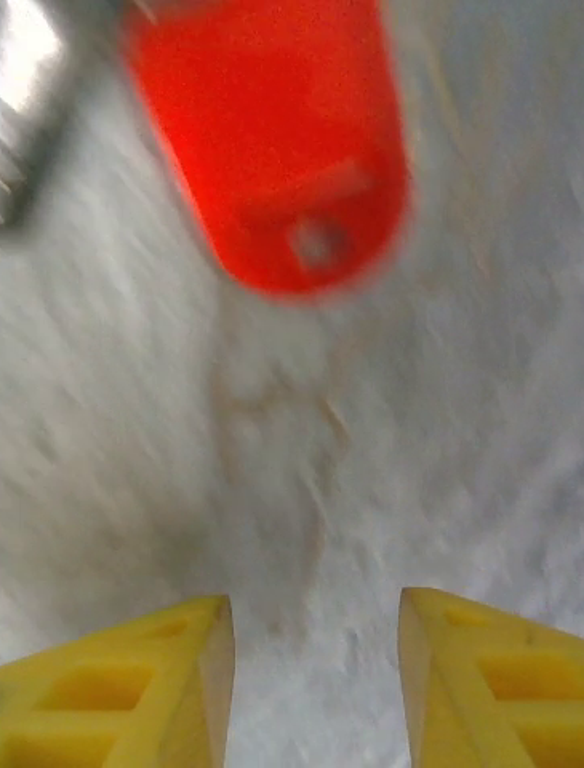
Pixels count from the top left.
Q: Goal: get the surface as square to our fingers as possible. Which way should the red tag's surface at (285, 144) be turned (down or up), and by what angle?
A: turn it 12° up
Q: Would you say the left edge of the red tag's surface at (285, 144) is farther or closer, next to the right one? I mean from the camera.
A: closer
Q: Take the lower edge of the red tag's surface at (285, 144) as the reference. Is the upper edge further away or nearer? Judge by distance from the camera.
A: nearer
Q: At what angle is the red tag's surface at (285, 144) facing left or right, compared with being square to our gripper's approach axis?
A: 21° right
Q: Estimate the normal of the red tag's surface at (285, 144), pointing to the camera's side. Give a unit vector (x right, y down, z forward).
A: (0.33, 0.56, -0.76)
